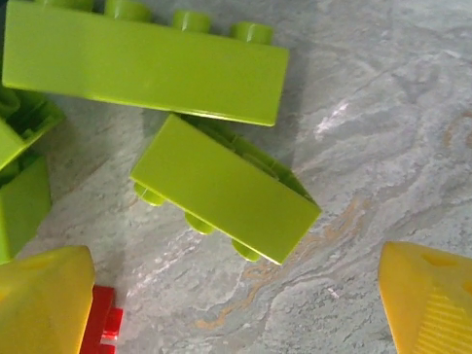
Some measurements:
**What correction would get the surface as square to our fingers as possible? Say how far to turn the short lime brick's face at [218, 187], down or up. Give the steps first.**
Normal (right, down, forward): (0.14, 0.34, -0.93)
Fingers: (0.00, -0.56, 0.83)
Result: turn it down by 14°

